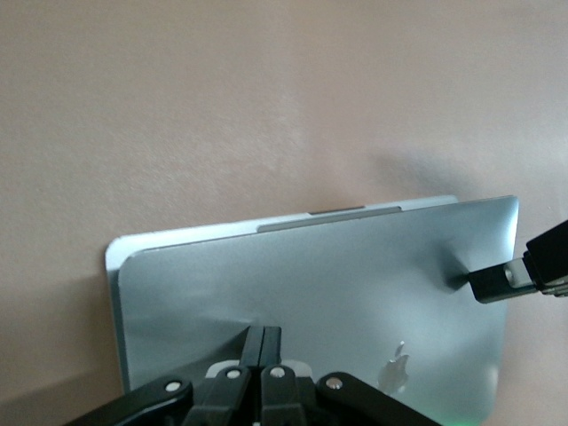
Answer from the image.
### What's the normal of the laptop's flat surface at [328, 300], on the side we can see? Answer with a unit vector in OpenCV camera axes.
[0.47, 0.07, -0.88]

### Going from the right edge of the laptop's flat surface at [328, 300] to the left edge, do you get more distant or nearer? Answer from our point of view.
Nearer

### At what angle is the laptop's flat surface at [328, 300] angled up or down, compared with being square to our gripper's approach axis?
0 degrees

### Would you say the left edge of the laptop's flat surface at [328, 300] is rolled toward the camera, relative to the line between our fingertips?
Yes

